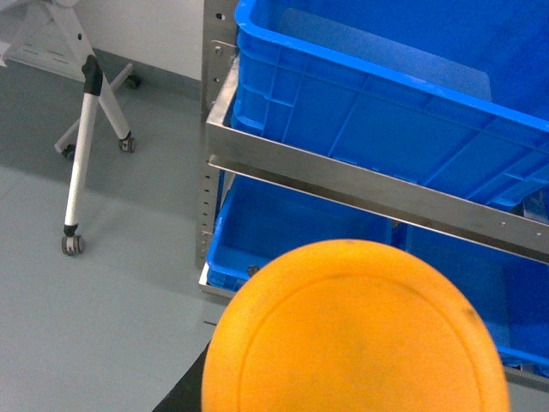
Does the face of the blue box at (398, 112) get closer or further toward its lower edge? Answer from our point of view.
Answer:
further
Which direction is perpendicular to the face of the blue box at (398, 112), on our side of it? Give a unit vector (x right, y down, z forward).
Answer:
[-0.24, 0.85, -0.46]
